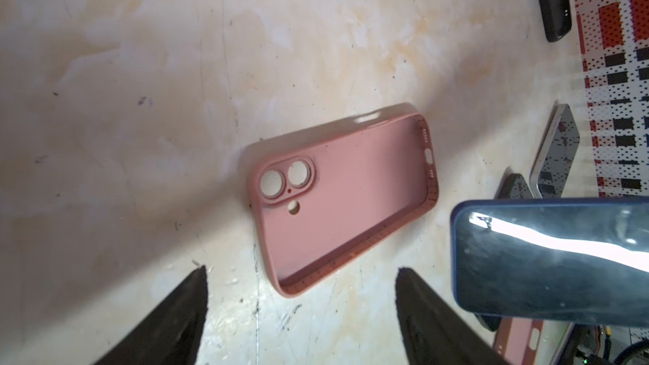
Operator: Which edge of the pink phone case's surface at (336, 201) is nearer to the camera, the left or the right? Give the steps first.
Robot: Normal (right, down, forward): [0.56, 0.10, -0.82]
Result: Left.
